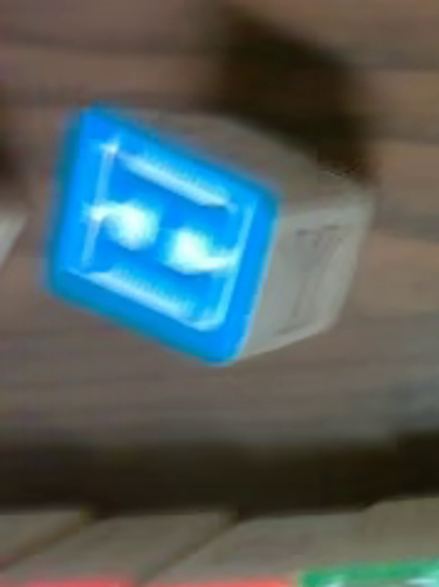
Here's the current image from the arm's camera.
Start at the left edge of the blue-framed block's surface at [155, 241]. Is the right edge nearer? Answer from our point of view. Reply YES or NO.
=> YES
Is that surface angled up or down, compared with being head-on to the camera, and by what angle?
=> Down by 9°
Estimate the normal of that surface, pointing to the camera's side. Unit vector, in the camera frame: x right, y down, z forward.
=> [-0.57, 0.17, -0.80]
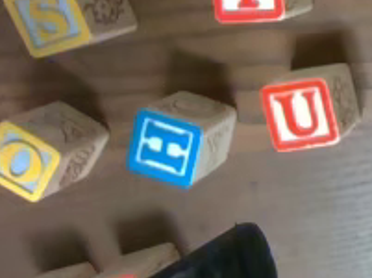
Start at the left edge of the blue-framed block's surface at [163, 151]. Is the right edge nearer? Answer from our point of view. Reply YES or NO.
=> YES
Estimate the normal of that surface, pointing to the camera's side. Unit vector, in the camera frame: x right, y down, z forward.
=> [-0.53, 0.30, -0.79]
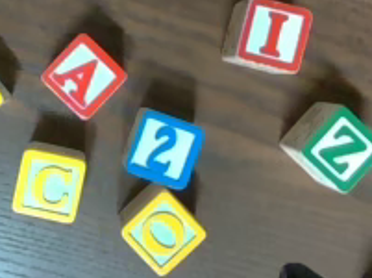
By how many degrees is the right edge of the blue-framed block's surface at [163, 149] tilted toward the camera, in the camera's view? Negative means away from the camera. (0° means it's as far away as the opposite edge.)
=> -7
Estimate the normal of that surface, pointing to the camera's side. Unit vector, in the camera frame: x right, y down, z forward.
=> [0.16, 0.10, -0.98]
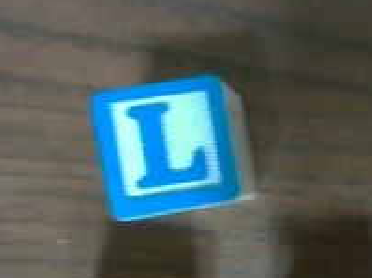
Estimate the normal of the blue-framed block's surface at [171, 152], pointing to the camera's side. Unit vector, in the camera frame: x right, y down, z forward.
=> [-0.24, -0.09, -0.97]
